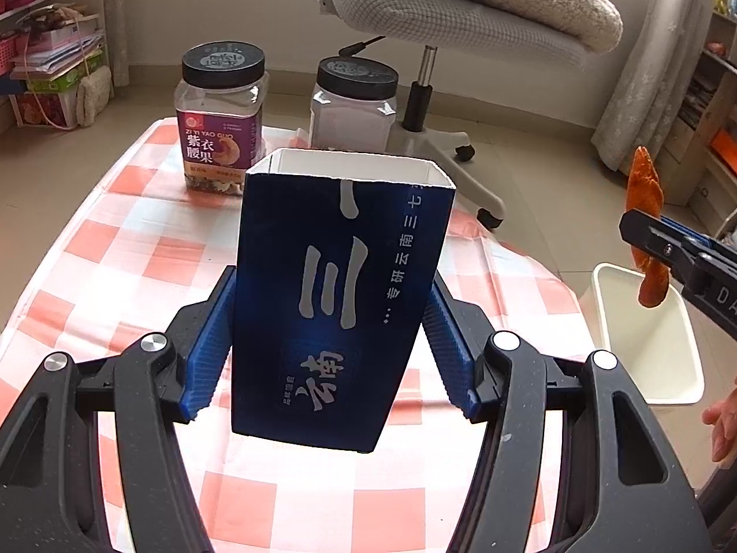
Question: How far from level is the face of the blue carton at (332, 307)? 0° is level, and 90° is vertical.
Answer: 59 degrees

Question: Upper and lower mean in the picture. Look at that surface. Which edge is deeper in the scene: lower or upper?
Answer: the lower edge

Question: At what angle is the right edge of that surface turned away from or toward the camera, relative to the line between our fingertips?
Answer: 2 degrees toward the camera

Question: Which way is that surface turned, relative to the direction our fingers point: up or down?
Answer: up

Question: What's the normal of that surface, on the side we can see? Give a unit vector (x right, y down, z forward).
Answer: [0.08, 0.37, -0.93]

